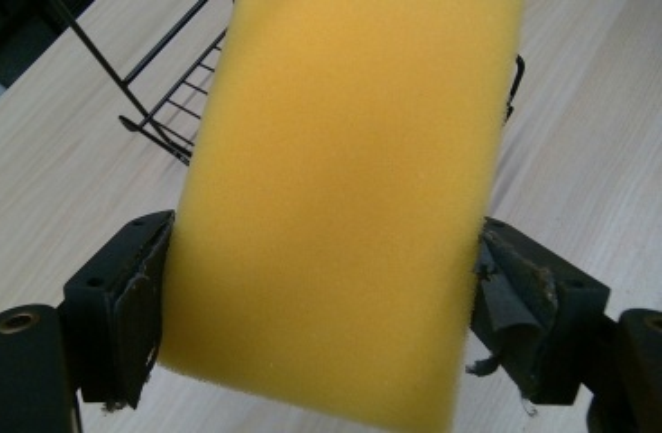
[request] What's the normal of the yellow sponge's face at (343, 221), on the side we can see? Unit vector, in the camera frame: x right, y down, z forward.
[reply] x=0.05, y=-0.08, z=-1.00
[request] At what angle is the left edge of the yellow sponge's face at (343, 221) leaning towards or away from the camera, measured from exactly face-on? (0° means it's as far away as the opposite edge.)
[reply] Towards by 5 degrees.
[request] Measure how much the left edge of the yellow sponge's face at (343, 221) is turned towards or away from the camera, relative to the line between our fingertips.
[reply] Away by 5 degrees.
